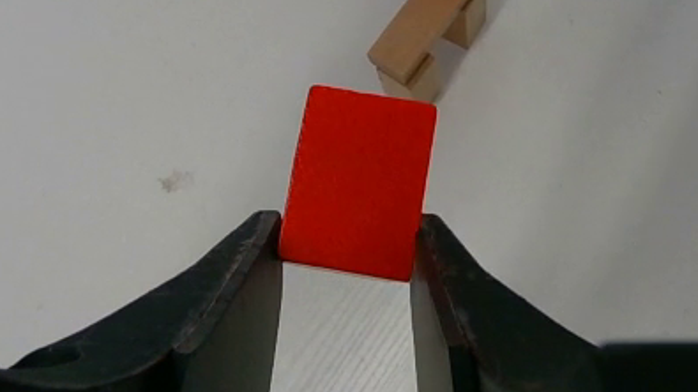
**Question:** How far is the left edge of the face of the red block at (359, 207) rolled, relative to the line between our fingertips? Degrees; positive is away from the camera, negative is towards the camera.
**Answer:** 0

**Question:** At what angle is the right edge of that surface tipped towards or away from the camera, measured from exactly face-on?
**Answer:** 1 deg towards.

